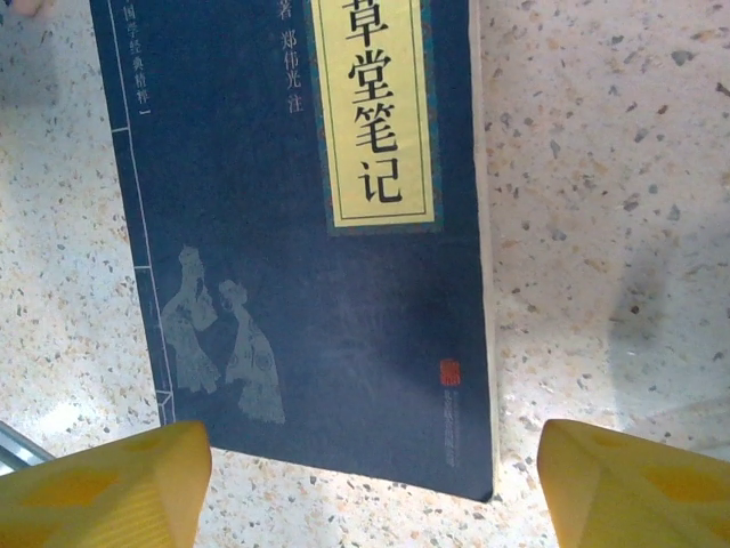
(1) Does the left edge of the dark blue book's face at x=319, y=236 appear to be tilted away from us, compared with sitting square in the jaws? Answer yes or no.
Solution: Yes.
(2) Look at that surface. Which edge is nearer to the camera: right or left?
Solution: The right edge.
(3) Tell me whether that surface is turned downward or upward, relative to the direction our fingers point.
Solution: Upward.
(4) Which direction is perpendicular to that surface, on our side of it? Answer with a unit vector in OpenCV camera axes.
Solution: [-0.43, 0.18, -0.88]
